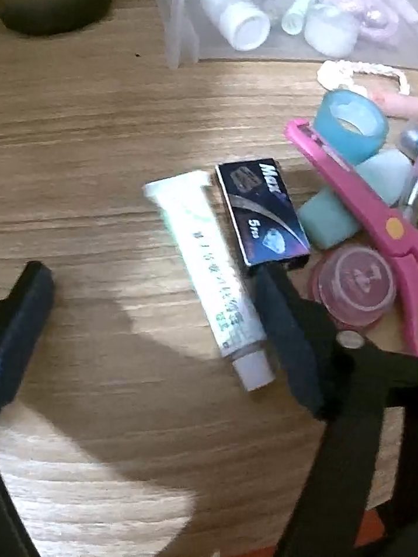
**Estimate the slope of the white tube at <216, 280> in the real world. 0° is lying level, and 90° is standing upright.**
5°.

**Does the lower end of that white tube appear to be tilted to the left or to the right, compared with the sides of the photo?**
Right.

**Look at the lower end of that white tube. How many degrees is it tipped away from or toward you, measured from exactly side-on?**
Toward by 13°.

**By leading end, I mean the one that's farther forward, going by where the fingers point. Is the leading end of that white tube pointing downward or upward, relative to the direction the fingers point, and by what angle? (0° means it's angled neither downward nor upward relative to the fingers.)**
Up by 41°.

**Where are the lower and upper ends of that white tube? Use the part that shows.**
<259, 387> and <171, 173>

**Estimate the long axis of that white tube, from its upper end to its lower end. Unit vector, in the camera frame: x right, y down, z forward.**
(0.37, 0.90, -0.22)

